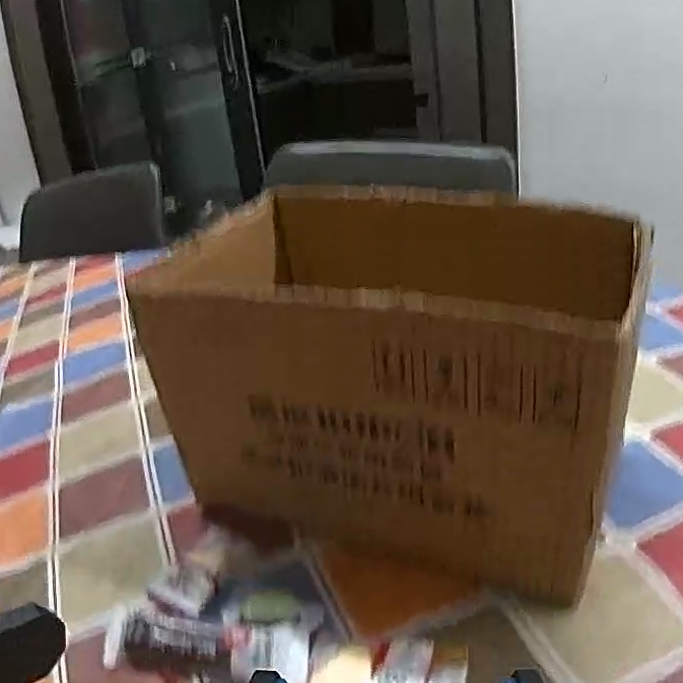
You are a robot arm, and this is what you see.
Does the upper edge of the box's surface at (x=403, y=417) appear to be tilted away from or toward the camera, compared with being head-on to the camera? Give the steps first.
Normal (right, down, forward): [-0.45, 0.49, -0.74]
Result: Toward
